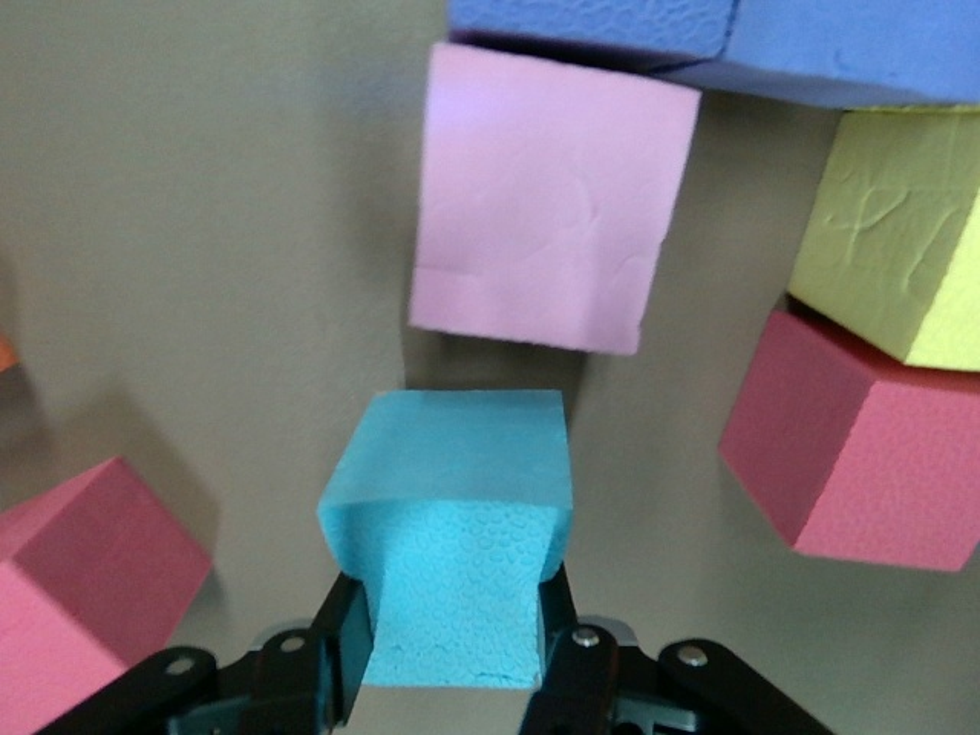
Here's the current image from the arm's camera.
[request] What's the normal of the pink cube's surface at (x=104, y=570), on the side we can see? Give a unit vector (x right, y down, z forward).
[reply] (0.91, -0.39, -0.16)
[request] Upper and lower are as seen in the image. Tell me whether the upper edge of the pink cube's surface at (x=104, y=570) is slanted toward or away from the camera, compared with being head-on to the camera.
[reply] Away from the camera.
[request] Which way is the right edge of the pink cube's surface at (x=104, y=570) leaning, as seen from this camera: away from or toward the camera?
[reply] Away from the camera.
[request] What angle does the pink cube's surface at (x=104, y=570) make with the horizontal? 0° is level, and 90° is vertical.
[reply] 89°.
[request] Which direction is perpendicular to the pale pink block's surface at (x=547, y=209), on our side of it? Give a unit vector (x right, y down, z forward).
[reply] (0.07, 0.40, -0.92)
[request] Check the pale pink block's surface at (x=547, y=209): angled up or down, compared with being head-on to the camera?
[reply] Down.
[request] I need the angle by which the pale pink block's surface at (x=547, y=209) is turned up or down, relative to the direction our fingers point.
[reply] 17° down.
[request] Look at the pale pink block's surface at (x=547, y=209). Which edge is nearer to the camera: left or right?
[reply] The left edge.
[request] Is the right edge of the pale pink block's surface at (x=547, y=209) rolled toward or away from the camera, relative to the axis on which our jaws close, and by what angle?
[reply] 4° away from the camera.
